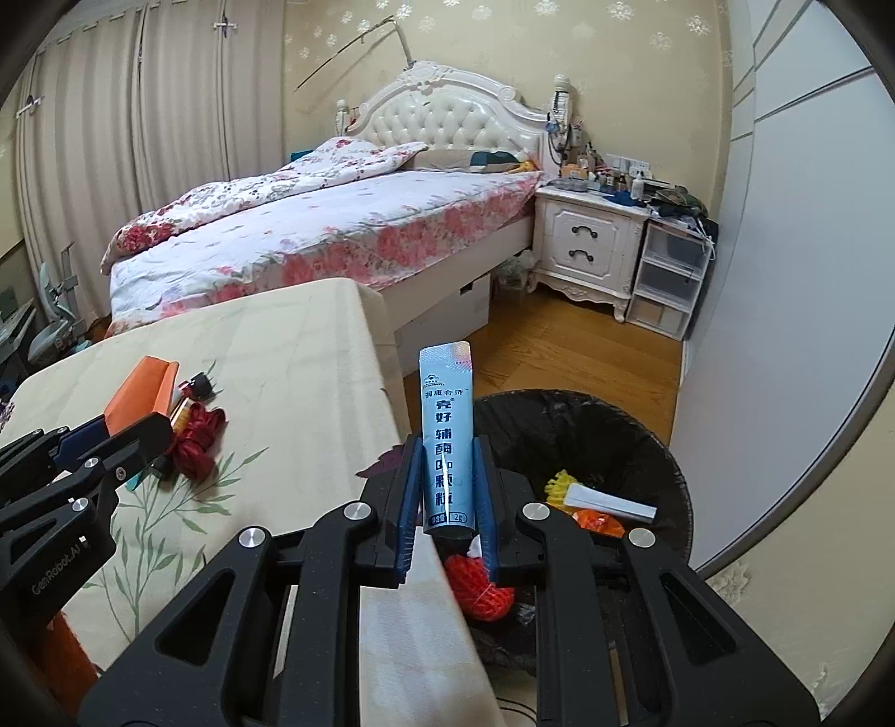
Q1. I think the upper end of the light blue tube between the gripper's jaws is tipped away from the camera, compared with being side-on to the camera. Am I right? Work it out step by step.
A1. Ends: upper <445, 342>; lower <448, 538>
Axis, lower to upper (right, down, forward): x=-0.01, y=-0.65, z=0.76
Result: Yes

